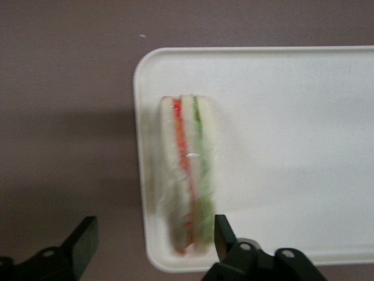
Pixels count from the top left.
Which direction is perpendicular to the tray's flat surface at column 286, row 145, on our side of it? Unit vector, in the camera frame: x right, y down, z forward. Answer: [0.03, 0.22, -0.97]
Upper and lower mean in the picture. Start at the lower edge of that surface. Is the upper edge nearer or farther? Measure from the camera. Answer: nearer
